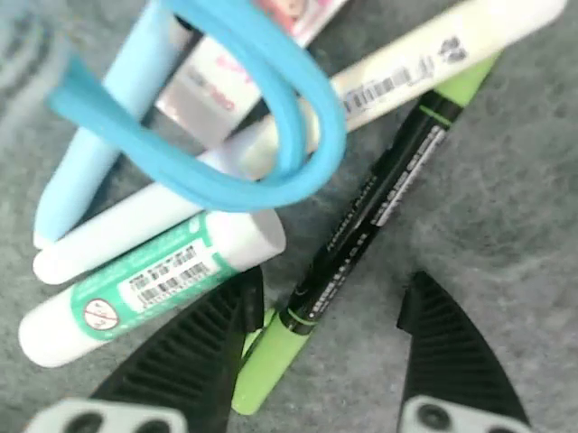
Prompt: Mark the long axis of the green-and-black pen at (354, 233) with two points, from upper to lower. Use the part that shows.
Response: (478, 46) and (237, 411)

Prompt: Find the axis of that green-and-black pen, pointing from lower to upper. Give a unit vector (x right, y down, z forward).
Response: x=0.46, y=-0.81, z=-0.37

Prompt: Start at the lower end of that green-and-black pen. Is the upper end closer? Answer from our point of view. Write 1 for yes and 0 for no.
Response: 1

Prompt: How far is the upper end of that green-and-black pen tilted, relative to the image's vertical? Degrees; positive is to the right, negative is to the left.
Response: 33

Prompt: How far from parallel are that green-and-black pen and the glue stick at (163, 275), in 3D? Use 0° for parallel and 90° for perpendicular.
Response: 31°

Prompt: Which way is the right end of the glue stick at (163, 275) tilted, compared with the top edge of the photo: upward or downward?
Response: upward

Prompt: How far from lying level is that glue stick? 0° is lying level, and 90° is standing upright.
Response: 0°

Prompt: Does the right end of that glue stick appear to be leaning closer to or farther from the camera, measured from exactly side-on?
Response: closer to the camera

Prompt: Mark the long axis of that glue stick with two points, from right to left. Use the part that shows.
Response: (277, 215) and (22, 349)

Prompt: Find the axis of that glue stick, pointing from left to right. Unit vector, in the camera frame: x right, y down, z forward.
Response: x=0.85, y=-0.44, z=-0.28

